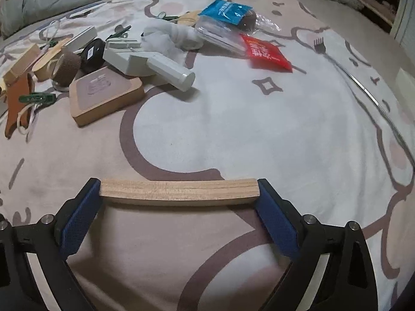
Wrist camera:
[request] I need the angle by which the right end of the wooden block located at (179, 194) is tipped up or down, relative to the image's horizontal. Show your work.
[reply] Ends: right (259, 190); left (99, 190)
Result: 0 deg
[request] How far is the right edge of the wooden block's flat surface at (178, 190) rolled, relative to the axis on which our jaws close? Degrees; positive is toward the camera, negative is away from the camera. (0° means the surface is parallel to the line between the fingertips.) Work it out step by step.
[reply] Normal (right, down, forward): (0.10, -0.46, -0.88)
Line between the fingertips: (0.99, -0.01, 0.16)
Result: 2
